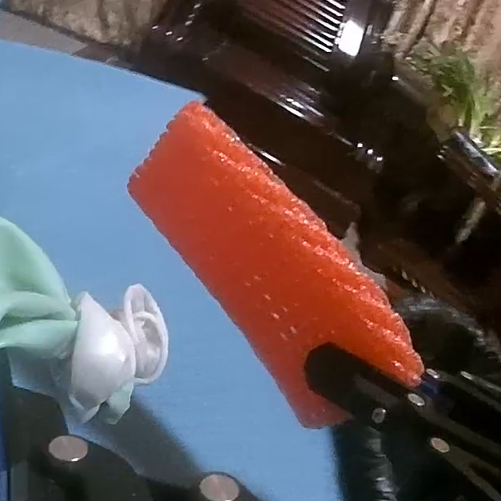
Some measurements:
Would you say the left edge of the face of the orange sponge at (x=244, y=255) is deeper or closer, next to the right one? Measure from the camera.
Deeper.

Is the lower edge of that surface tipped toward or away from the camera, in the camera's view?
Away.

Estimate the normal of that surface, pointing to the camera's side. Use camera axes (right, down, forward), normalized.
x=-0.23, y=0.37, z=-0.90

